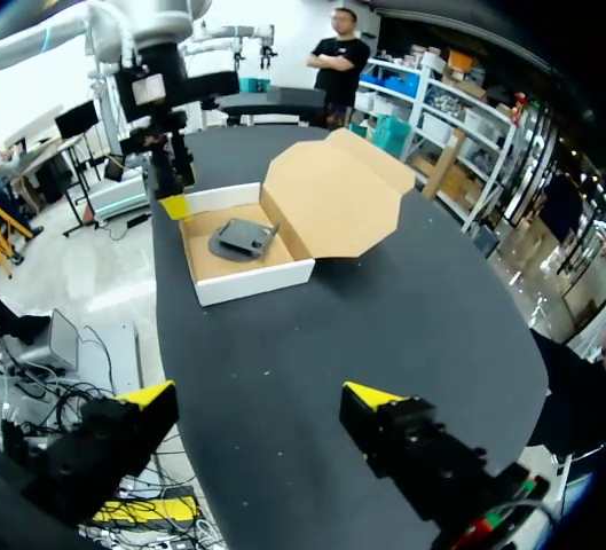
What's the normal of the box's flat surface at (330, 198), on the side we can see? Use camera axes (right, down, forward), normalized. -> x=-0.41, y=-0.38, z=-0.83
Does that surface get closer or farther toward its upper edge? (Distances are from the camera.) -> Farther
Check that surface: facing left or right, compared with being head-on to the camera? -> Left
